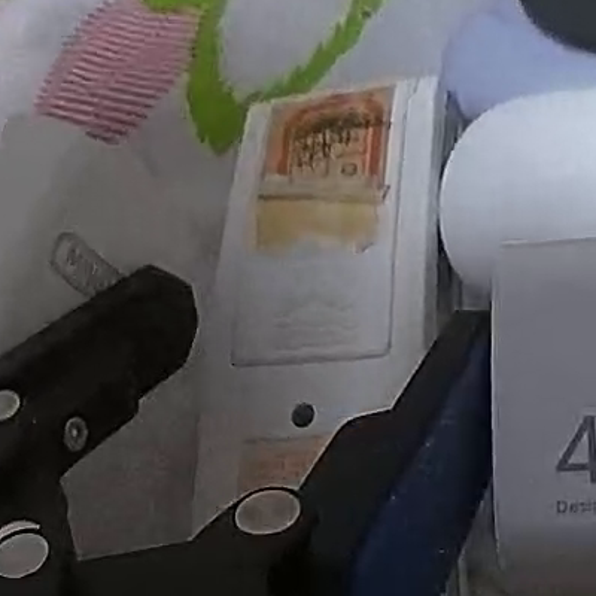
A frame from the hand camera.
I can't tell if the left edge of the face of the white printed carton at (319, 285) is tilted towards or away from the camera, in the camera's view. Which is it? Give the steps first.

Normal (right, down, forward): (-0.44, -0.43, -0.79)
Result: away

